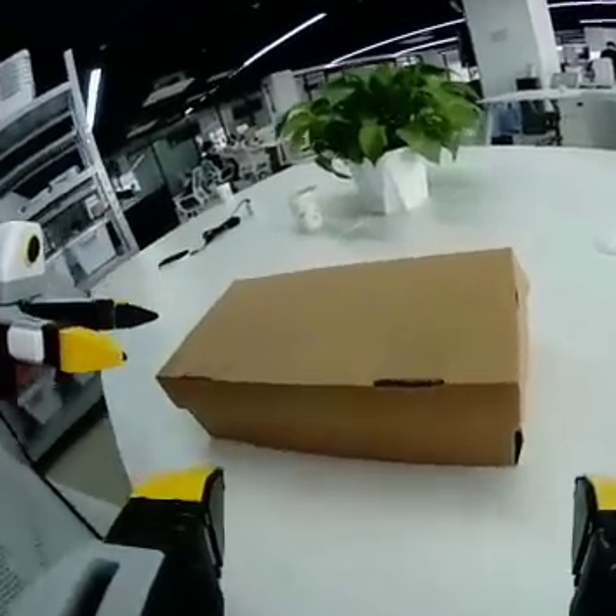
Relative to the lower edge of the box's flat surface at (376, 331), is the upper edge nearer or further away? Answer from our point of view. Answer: Further away.
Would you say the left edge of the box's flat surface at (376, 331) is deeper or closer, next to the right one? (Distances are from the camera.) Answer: Deeper.
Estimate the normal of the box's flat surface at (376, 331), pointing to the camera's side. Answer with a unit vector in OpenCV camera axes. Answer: x=-0.36, y=-0.81, z=-0.47
